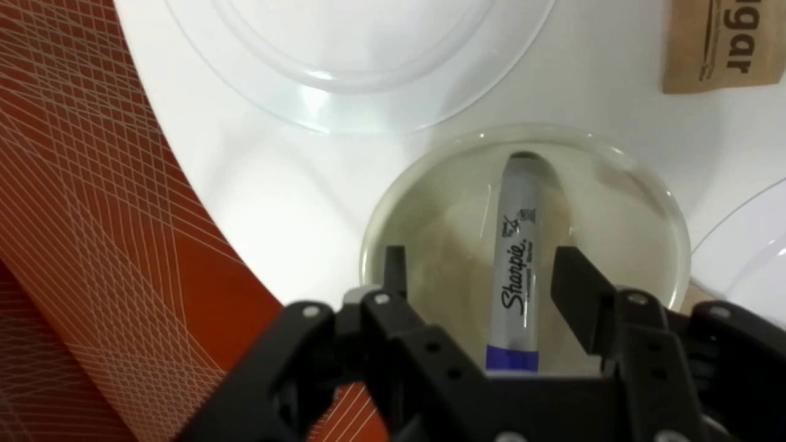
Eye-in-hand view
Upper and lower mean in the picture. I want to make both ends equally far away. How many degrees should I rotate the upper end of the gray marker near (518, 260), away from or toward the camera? Turn it toward the camera by 7 deg.
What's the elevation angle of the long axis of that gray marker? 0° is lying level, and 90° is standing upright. 36 deg.
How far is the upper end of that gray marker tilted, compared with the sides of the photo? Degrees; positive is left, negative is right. -3
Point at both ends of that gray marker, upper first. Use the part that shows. (524, 152) and (511, 372)
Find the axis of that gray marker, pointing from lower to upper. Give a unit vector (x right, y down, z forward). x=0.11, y=-0.98, z=0.18
